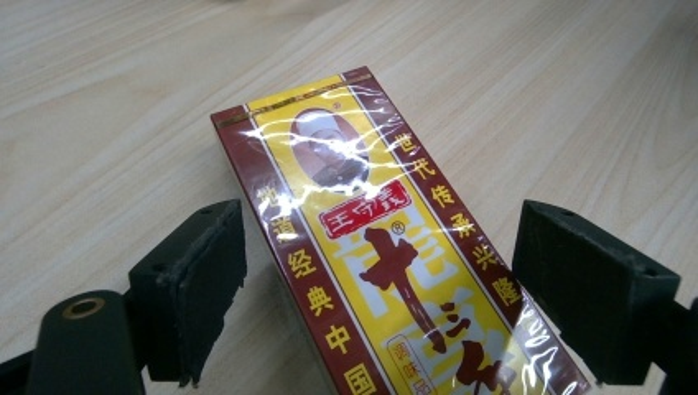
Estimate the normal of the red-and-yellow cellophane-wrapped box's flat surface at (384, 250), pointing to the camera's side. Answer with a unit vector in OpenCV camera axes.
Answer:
[0.12, -0.44, -0.89]
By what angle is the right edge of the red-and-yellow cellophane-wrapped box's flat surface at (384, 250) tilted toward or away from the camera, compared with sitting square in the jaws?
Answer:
7 degrees away from the camera
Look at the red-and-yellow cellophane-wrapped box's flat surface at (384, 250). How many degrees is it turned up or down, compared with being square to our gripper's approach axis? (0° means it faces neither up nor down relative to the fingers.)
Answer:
44 degrees up
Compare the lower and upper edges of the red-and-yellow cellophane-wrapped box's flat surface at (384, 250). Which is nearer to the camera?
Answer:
the lower edge
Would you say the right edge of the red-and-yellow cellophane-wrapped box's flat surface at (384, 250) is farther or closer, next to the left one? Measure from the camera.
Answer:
farther
